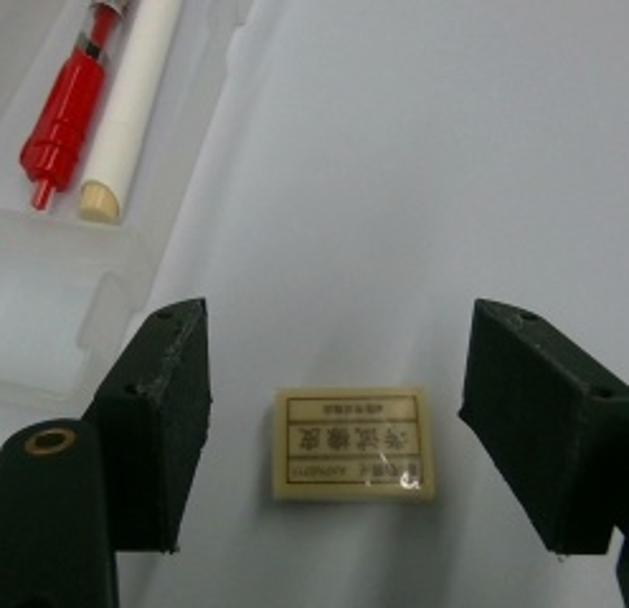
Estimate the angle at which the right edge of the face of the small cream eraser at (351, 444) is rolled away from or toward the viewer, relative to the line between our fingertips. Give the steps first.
Normal (right, down, forward): (-0.04, -0.28, -0.96)
Line between the fingertips: (1.00, 0.01, 0.04)
Result: toward the viewer by 5 degrees

